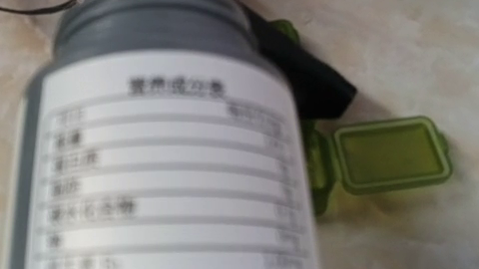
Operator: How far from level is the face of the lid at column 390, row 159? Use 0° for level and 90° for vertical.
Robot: 1°
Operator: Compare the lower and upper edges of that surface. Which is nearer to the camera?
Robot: lower
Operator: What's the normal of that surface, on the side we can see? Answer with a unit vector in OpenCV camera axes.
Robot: x=-0.15, y=-0.58, z=-0.80
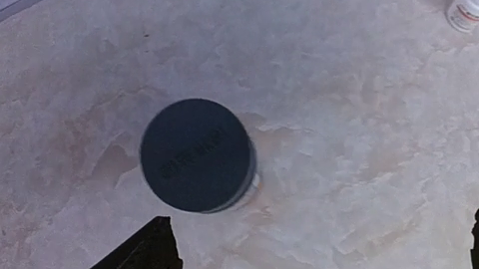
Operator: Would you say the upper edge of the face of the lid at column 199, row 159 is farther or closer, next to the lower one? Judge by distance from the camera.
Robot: farther
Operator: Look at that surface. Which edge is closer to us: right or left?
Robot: right
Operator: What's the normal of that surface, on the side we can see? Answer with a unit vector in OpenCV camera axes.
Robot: x=-0.10, y=-0.21, z=-0.97
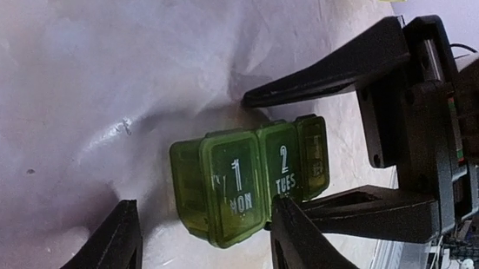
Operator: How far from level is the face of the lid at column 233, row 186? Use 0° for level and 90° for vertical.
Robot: 4°
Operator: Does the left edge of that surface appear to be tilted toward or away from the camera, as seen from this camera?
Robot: toward
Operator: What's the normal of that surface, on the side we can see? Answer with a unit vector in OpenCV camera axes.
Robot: x=0.71, y=-0.02, z=-0.71
